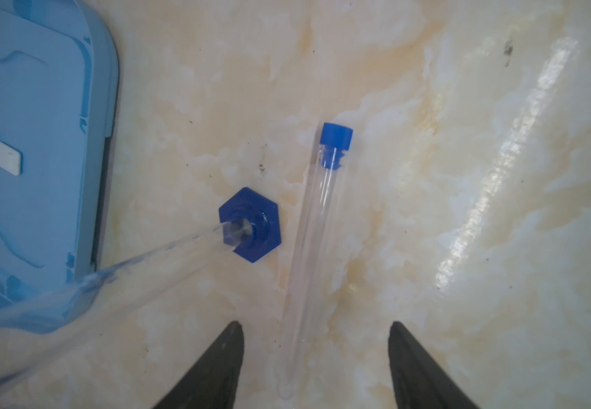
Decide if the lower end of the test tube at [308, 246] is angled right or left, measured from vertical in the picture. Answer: Left
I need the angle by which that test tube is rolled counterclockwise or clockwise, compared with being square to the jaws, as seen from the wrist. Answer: Clockwise by 11°
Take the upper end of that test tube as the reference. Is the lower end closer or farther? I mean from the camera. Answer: Farther
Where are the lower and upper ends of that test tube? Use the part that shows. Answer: [280, 395] and [331, 123]
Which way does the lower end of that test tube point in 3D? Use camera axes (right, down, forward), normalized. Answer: (-0.17, 0.96, 0.24)
